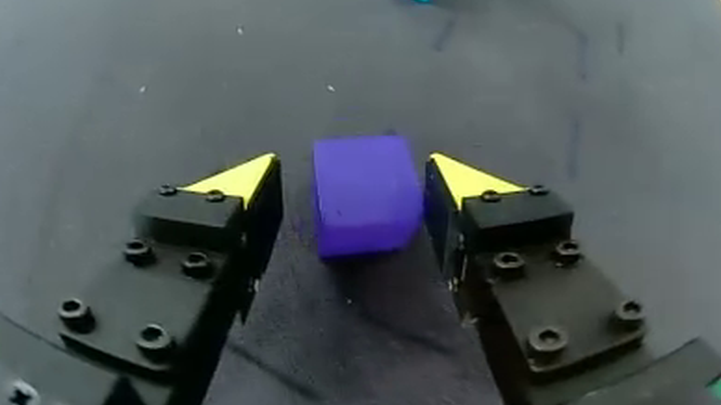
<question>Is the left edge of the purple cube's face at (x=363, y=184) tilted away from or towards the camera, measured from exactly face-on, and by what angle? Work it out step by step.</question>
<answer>Normal (right, down, forward): x=0.08, y=-0.38, z=-0.92
Result: towards by 5°</answer>
